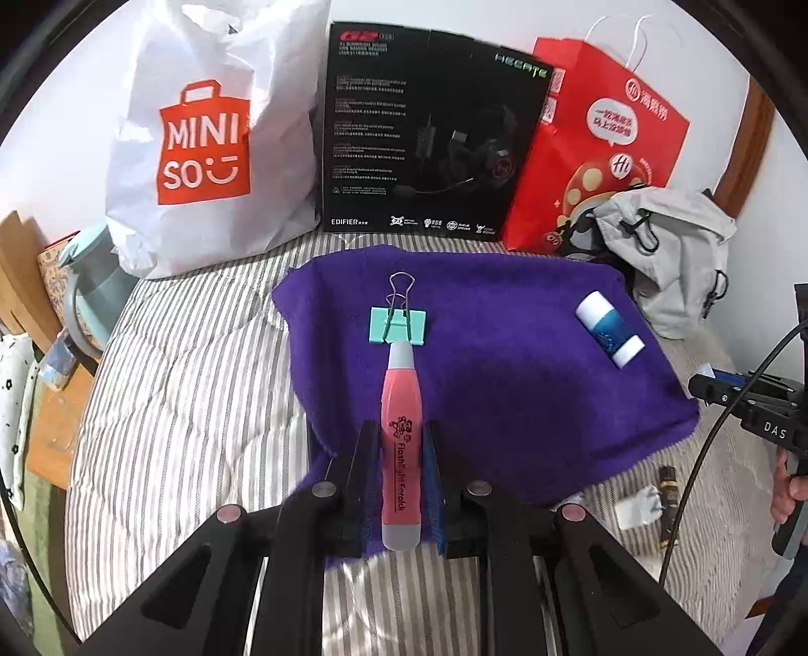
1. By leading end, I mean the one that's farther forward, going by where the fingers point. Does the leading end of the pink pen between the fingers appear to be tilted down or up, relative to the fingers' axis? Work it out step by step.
Ends: upper column 399, row 341; lower column 402, row 550
Axis, lower to upper (right, down, forward): [-0.02, -0.91, 0.42]
Fingers: [-0.03, -0.19, 0.98]
Result: up
